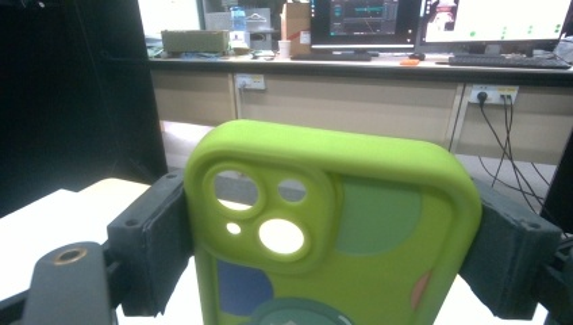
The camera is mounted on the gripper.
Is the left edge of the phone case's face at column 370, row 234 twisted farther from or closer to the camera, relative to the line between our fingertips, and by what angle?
8° farther
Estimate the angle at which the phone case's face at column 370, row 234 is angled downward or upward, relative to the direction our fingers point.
4° down
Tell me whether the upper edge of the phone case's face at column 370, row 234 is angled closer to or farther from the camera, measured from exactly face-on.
closer
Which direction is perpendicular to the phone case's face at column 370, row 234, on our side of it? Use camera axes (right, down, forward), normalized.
[-0.13, 0.37, -0.92]
